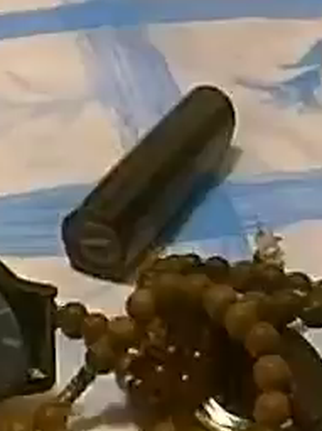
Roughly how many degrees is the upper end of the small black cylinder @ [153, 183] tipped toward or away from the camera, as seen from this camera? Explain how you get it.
Ends: upper [227, 96]; lower [79, 270]
Axis, lower to upper (right, down, forward): [0.48, -0.57, 0.67]
Result: Away by 43°
